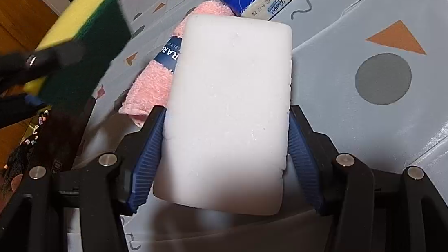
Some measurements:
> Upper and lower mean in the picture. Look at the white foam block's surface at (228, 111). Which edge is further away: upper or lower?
the upper edge
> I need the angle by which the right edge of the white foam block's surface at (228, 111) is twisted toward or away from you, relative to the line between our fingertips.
toward me by 3°
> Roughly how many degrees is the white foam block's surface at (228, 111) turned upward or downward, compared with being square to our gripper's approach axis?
upward by 45°
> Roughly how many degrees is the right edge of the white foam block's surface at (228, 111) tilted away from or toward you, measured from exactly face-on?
toward me by 2°
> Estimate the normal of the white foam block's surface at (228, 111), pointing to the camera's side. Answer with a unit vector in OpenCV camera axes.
[-0.05, -0.19, -0.98]
